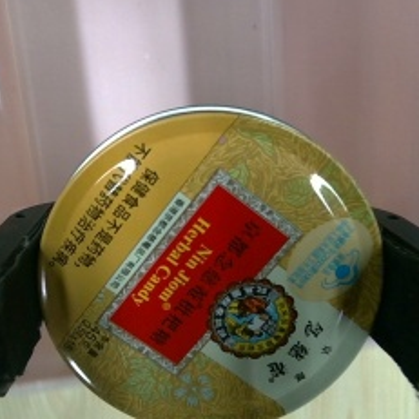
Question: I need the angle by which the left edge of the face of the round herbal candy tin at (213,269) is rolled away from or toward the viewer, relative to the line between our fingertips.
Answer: Away by 1 deg.

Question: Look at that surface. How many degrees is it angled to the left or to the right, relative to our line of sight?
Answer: Right by 6 deg.

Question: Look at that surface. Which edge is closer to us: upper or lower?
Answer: Upper.

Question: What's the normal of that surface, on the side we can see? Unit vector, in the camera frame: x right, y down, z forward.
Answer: (0.09, 0.24, -0.97)

